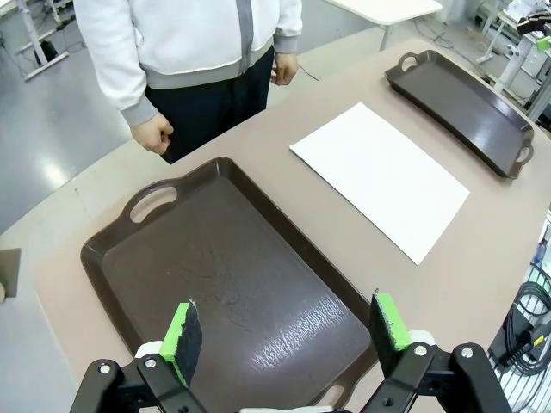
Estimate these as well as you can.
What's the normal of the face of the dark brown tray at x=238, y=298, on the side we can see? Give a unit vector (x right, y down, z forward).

(0.05, -0.49, -0.87)

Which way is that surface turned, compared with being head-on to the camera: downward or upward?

Up.

